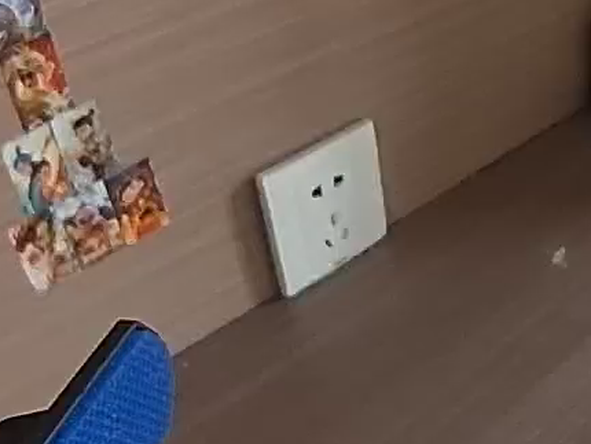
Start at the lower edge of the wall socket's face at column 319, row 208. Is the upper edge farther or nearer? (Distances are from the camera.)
Nearer.

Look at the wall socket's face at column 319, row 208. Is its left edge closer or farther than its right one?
Closer.

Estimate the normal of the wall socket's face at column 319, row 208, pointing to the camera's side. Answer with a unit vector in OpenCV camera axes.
x=0.61, y=0.34, z=-0.72

